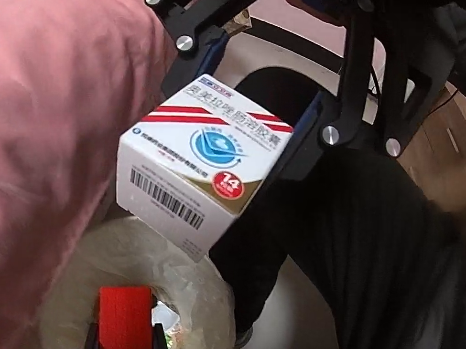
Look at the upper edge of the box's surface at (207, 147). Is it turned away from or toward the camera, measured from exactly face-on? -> away from the camera
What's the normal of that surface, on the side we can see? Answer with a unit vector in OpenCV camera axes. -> [0.34, -0.57, -0.74]
